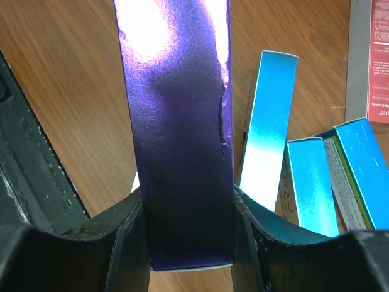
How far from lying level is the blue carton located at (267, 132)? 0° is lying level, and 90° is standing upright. 0°
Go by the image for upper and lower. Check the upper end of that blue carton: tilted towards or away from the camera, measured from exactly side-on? Away
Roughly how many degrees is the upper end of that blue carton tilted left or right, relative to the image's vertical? Right by 9°
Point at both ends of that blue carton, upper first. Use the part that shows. (280, 51) and (255, 207)
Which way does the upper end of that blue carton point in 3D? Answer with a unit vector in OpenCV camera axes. x=0.19, y=-0.97, z=0.16
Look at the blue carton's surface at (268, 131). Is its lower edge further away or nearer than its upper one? Nearer
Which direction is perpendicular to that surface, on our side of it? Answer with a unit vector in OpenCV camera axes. x=-0.03, y=-0.16, z=-0.99
